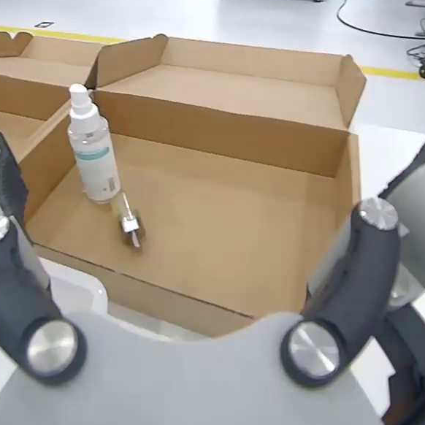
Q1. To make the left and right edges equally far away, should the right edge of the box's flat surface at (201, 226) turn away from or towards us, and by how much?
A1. Turn it 2 deg away from us

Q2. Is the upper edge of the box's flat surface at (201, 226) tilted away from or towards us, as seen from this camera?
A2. Away

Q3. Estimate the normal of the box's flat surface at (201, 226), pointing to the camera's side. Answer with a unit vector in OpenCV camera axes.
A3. (-0.01, -0.61, -0.79)

